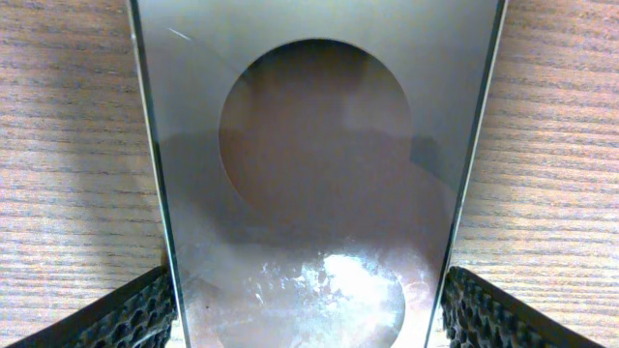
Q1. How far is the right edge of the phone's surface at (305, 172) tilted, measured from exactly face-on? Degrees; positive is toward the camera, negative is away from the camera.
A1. -3

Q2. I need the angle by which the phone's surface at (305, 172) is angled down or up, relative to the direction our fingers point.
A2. 6° up

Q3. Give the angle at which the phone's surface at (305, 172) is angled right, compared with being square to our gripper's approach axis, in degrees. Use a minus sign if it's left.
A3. 4

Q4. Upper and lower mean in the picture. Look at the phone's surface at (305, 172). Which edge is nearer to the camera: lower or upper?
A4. upper

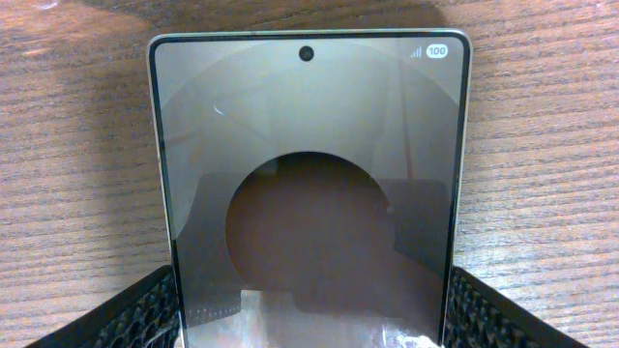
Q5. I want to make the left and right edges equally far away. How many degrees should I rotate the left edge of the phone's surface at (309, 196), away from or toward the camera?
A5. 0°

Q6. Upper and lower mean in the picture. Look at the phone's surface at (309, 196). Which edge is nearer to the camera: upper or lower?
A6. upper

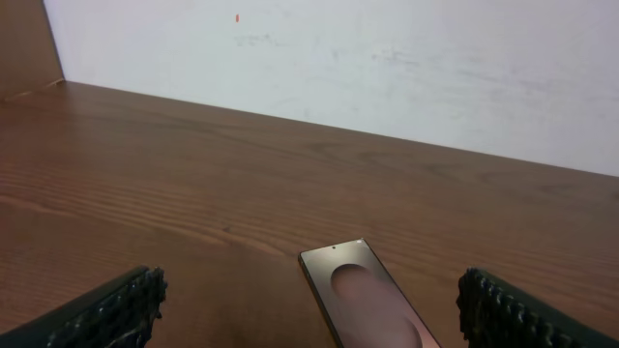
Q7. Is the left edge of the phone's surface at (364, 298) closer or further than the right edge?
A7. closer

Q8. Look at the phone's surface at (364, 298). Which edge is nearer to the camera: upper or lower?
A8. lower

